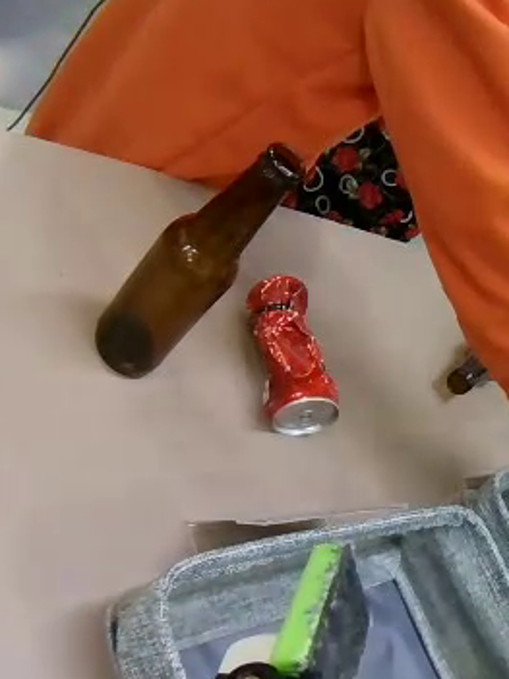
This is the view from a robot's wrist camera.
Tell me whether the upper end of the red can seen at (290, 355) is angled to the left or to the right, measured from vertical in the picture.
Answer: left
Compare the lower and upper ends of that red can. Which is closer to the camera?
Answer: lower
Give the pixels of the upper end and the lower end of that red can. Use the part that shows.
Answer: (272, 276) and (310, 433)
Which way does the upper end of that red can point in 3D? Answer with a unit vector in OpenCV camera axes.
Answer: x=-0.18, y=-0.82, z=0.54
